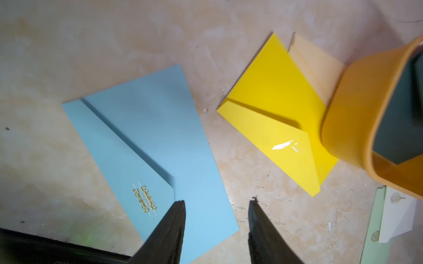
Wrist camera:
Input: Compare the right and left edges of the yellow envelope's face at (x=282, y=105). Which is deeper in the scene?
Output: right
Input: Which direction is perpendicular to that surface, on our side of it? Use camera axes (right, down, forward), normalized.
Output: [0.30, 0.20, -0.93]
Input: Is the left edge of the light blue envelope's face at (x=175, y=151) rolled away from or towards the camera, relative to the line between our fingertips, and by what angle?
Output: towards by 17°
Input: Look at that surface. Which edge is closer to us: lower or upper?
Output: upper
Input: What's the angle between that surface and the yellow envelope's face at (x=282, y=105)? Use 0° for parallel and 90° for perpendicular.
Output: 1°
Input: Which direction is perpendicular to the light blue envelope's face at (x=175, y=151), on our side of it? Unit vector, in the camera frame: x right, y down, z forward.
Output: [0.28, 0.21, -0.94]
